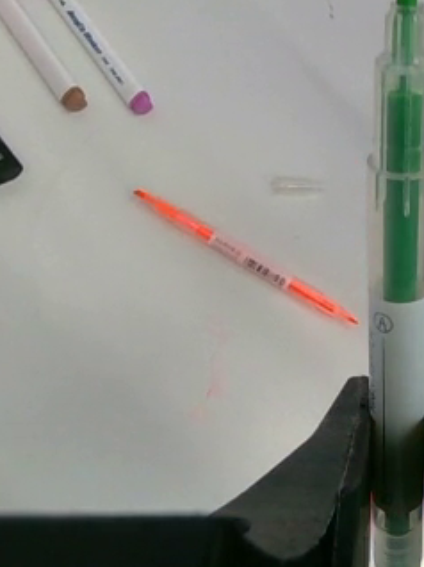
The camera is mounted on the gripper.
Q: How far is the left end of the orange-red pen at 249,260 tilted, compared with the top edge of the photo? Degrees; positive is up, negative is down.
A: 31
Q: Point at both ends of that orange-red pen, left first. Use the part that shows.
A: 134,191 and 356,324
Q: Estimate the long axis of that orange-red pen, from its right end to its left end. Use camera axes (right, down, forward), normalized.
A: [-0.86, -0.52, 0.01]
